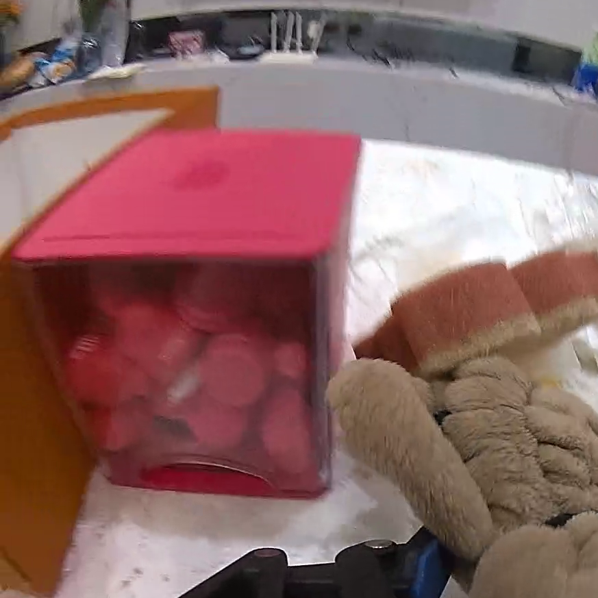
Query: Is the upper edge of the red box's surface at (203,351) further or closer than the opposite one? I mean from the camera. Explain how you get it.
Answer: Normal (right, down, forward): x=-0.14, y=0.59, z=-0.80
Result: closer
